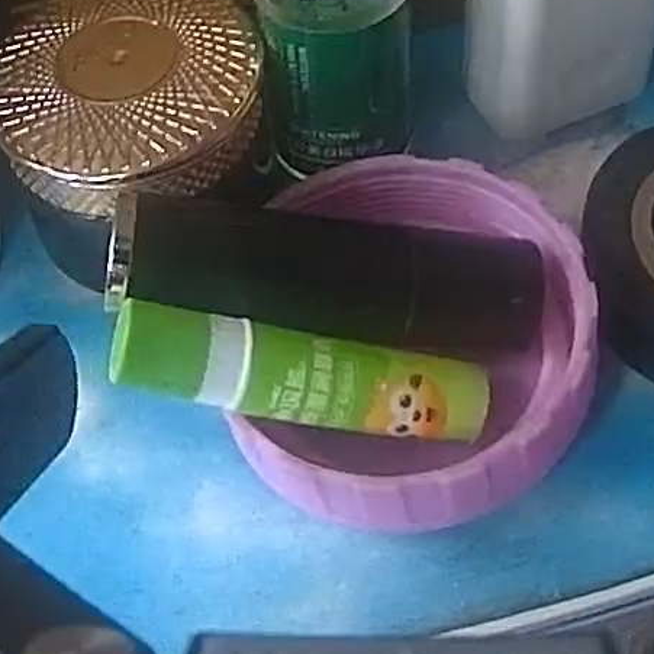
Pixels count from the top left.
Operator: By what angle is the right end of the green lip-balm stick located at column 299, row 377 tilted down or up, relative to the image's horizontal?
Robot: 11° down
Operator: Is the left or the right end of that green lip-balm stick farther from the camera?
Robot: Right
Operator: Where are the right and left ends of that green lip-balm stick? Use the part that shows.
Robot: column 487, row 408 and column 112, row 338
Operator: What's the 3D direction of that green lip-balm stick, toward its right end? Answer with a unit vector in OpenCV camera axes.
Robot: (0.94, 0.19, 0.28)
